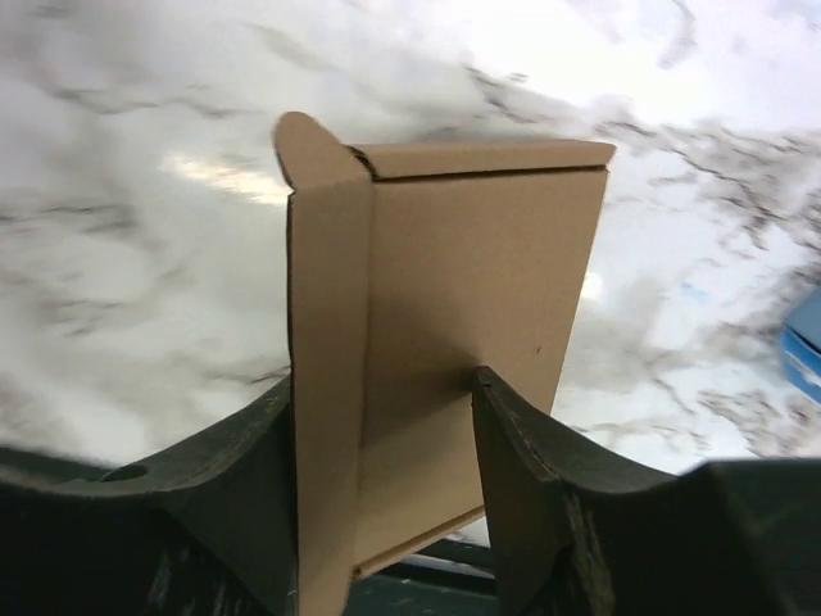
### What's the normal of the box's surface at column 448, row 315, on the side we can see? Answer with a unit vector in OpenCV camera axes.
[0.55, 0.41, -0.73]

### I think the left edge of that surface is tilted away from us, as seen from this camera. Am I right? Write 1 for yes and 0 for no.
0

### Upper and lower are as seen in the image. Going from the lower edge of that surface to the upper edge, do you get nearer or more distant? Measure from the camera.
Nearer

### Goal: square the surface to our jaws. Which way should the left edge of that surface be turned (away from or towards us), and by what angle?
Turn it 33 deg away from us

